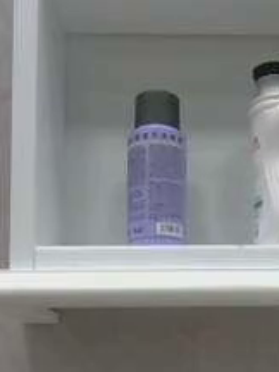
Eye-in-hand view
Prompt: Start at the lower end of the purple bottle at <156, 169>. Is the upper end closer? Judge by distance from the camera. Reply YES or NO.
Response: NO

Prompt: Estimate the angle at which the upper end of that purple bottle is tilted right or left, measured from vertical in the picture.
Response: right by 1°

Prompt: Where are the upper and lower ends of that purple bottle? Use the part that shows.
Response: <157, 90> and <155, 244>

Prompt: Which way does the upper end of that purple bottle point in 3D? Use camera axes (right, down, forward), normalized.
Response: x=0.03, y=-0.93, z=0.36

